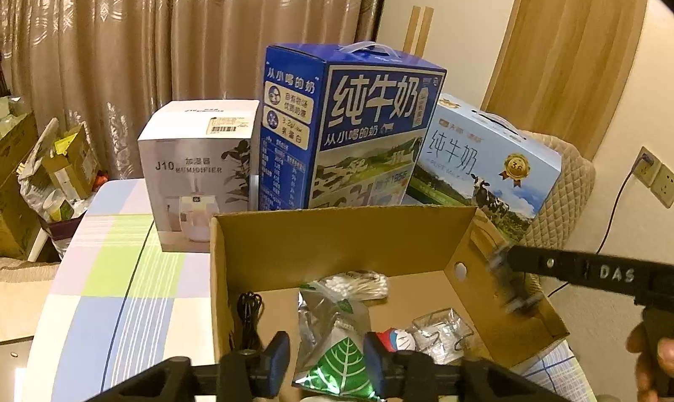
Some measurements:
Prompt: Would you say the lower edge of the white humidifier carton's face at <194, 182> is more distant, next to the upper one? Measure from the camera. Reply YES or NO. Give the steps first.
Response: Normal (right, down, forward): [0.13, 0.59, -0.80]
Result: YES

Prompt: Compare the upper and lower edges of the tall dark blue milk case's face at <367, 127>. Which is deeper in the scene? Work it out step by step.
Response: Normal (right, down, forward): [0.68, 0.50, -0.53]
Result: lower

